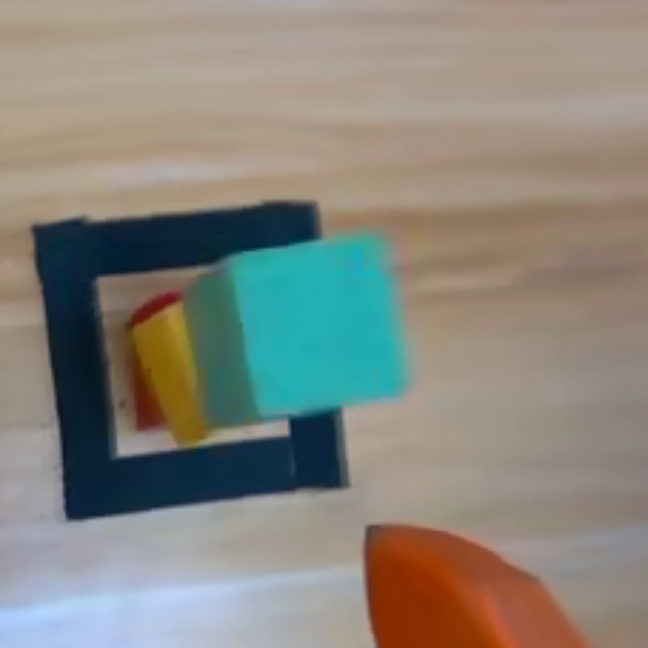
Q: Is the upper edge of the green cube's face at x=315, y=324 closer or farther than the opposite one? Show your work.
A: Normal (right, down, forward): [0.40, -0.18, -0.90]
Result: Farther.
